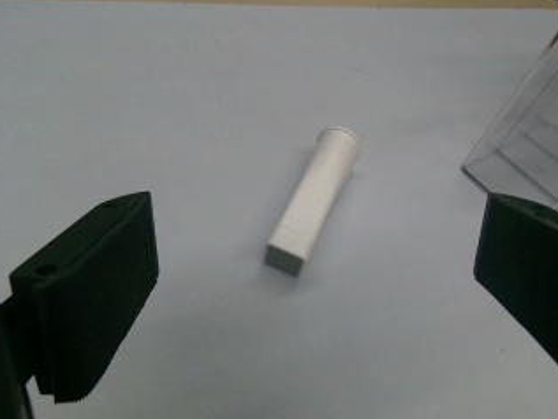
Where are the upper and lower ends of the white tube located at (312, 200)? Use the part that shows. (348, 129) and (276, 269)
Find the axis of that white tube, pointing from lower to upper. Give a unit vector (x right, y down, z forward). (0.41, -0.71, 0.58)
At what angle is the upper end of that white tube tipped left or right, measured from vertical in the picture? right by 27°
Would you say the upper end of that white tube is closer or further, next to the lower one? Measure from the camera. further
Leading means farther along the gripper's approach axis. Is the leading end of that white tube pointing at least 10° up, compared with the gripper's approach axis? yes
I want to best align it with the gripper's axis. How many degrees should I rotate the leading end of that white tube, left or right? turn it left by 26°
